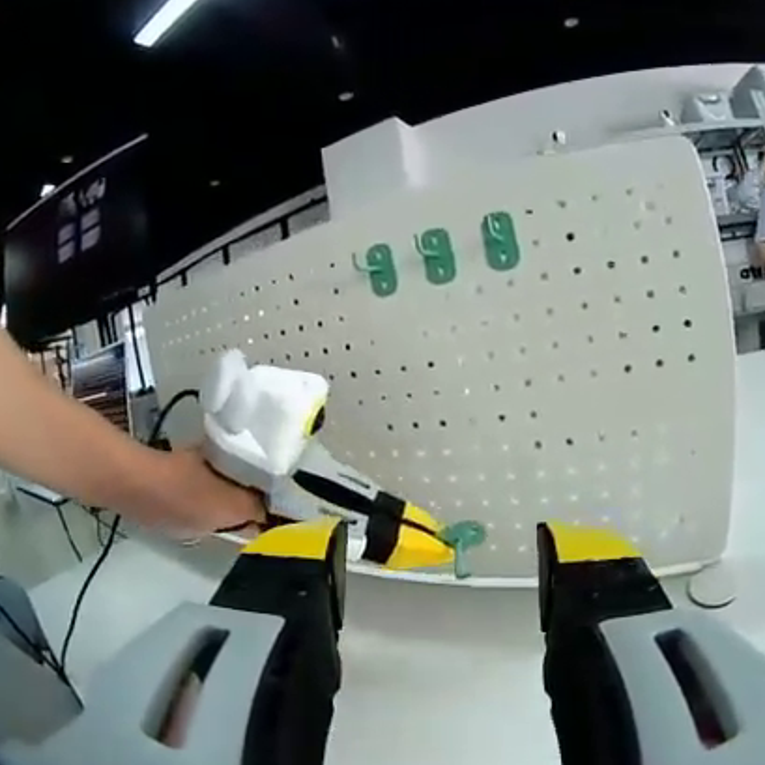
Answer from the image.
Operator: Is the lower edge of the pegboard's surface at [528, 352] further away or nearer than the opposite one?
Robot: further away
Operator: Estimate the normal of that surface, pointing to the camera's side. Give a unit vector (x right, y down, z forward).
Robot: [-0.47, 0.24, -0.85]
